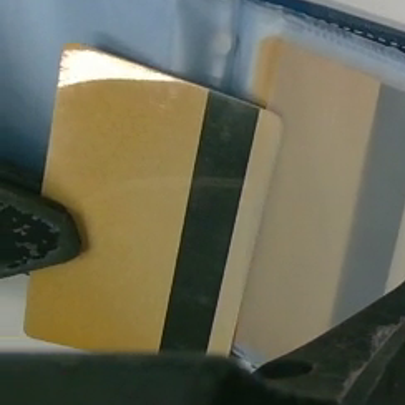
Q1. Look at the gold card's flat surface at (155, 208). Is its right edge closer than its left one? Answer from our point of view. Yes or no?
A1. Yes

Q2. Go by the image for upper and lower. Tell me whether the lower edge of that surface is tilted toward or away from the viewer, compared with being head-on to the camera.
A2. Away

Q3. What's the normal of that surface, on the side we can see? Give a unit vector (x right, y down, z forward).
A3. x=-0.54, y=0.28, z=-0.80

